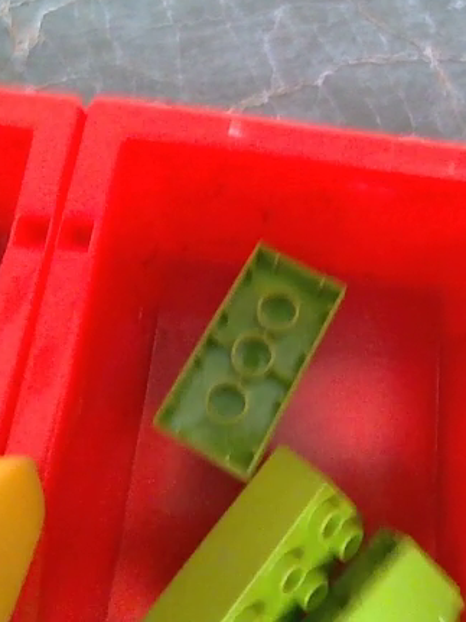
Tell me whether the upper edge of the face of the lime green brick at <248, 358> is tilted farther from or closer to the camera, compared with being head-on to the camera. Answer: Farther
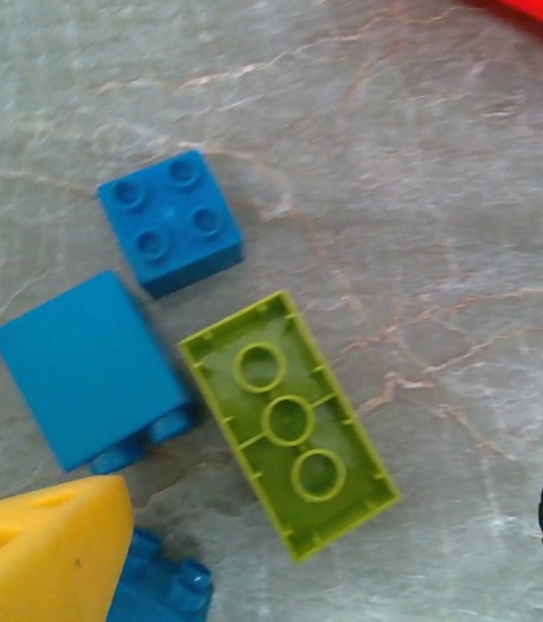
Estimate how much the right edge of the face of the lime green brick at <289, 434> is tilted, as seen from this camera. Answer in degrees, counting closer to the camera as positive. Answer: 0
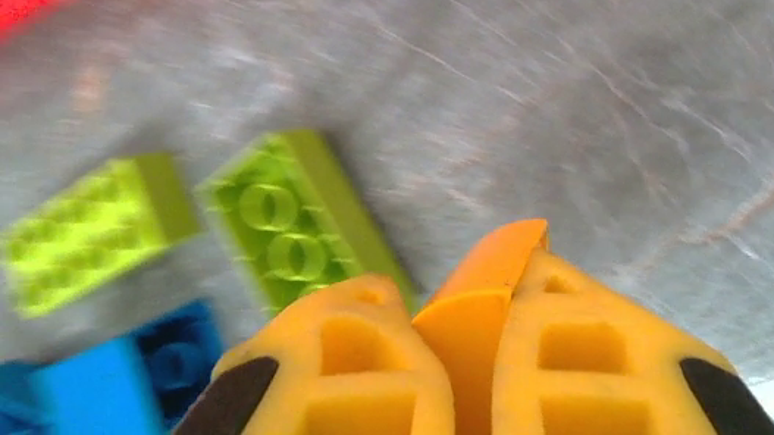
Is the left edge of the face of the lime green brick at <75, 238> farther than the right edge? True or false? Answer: True
